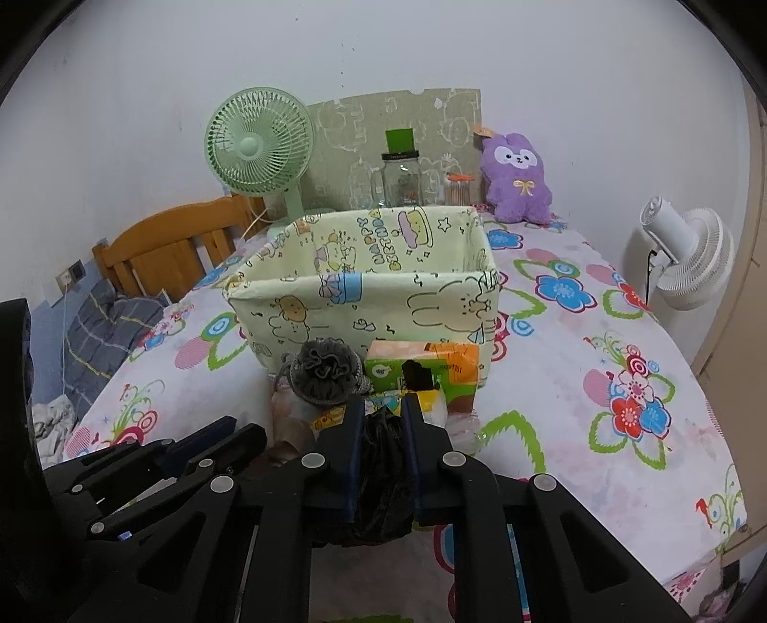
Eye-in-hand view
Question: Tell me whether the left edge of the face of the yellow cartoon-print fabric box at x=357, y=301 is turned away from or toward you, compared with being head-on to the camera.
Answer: away from me

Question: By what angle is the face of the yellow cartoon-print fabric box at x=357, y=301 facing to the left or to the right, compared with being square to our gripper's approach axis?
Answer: 9 degrees to the left

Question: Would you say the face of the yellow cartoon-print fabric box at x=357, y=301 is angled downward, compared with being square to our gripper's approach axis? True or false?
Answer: true

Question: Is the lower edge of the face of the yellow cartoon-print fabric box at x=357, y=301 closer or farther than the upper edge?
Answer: farther

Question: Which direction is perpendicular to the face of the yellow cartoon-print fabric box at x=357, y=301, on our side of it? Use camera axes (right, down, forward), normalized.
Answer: (-0.14, 0.60, -0.79)

